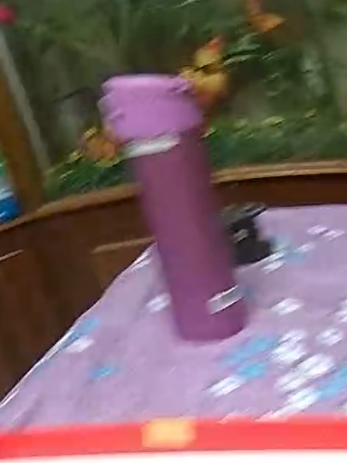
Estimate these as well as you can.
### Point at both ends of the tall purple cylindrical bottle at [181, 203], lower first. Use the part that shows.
[214, 341] and [139, 69]

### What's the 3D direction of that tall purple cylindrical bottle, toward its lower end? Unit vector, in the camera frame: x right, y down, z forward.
[0.23, 0.95, 0.22]

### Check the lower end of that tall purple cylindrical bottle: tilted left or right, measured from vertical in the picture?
right

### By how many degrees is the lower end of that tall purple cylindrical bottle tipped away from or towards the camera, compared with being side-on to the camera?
away from the camera by 11°

